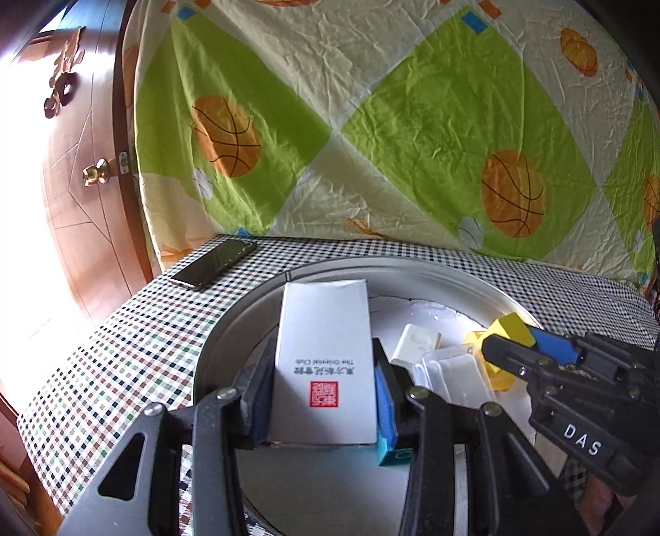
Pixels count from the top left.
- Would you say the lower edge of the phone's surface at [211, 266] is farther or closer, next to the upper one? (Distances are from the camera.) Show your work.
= Normal (right, down, forward): x=0.00, y=-0.87, z=-0.49
Result: closer
